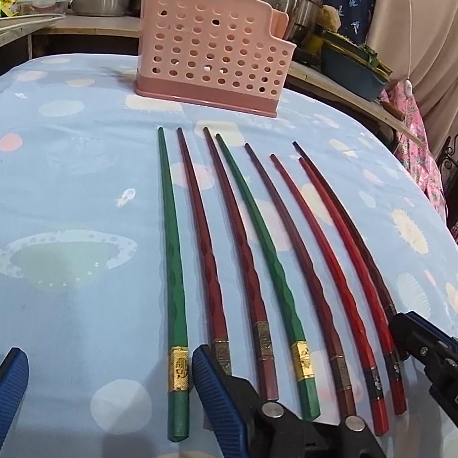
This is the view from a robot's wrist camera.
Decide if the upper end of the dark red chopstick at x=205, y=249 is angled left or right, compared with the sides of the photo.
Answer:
left
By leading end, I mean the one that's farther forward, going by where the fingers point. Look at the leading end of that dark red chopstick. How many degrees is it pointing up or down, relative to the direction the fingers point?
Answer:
up by 38 degrees
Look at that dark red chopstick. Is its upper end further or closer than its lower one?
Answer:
further
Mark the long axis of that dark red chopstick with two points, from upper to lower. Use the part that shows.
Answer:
x=179, y=129 and x=221, y=371
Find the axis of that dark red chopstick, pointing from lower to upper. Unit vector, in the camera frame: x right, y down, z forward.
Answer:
(-0.19, -0.71, 0.68)
